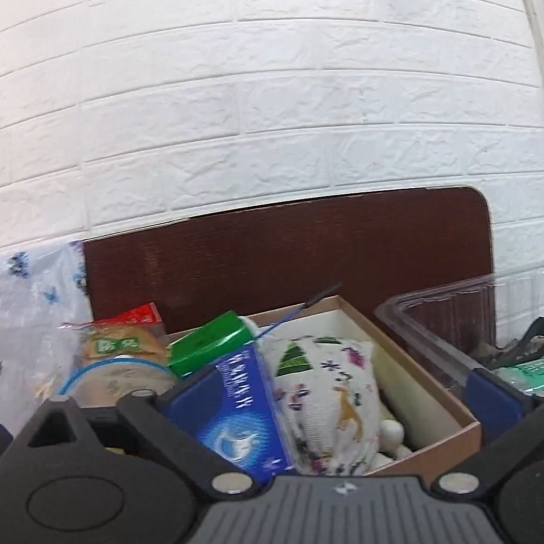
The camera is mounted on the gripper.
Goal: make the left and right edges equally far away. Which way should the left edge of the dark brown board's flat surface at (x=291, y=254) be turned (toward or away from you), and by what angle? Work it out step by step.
Normal (right, down, forward): x=0.09, y=0.12, z=-0.99
Result: Turn it away from me by 8 degrees
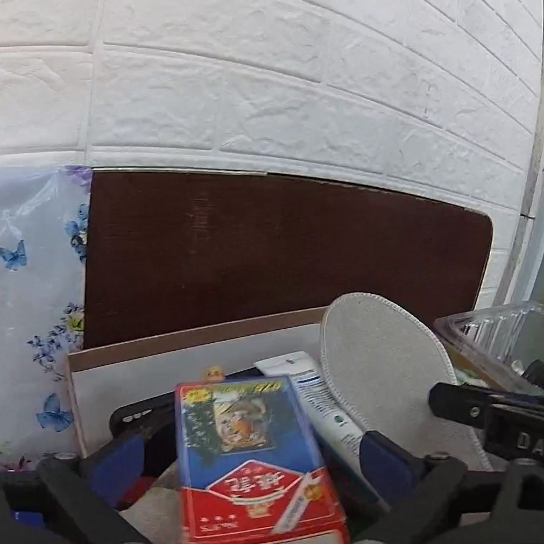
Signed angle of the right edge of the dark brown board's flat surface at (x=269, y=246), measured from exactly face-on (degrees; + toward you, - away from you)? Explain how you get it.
Normal (right, down, forward): x=0.50, y=0.31, z=-0.81
Result: -31
